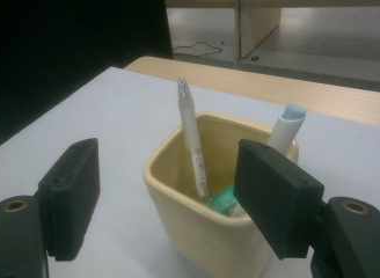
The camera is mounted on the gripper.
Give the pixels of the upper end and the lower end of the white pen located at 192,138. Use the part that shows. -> 180,78 and 204,198
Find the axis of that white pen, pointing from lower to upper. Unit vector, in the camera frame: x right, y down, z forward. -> [-0.19, -0.97, -0.16]
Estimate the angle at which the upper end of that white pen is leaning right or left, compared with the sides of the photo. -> left by 11°
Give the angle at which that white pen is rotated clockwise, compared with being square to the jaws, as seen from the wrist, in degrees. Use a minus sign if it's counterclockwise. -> -13
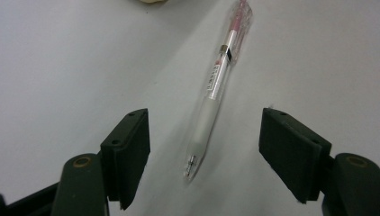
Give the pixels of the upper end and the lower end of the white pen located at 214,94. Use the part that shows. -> 246,0 and 185,178
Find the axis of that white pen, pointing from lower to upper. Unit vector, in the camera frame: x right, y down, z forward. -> [0.34, -0.92, 0.20]
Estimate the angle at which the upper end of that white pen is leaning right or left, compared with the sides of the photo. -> right by 19°
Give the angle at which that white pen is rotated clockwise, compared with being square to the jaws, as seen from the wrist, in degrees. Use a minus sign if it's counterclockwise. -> 22
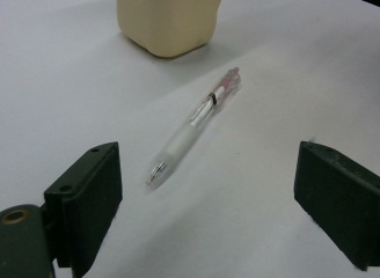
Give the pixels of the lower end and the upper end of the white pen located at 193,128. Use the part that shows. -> 148,185 and 238,69
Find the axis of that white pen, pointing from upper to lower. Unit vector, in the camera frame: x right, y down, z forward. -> [-0.50, 0.66, -0.55]
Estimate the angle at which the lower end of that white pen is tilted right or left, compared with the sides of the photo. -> left by 38°
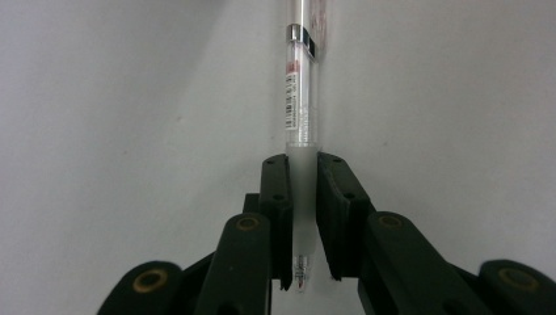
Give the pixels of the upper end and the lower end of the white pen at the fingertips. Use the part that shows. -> 300,0 and 304,290
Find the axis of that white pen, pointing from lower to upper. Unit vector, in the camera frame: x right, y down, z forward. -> [-0.02, -0.99, -0.10]
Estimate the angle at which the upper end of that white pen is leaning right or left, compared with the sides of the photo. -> left by 1°
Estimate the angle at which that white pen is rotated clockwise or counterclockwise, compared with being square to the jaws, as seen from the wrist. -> counterclockwise by 1°
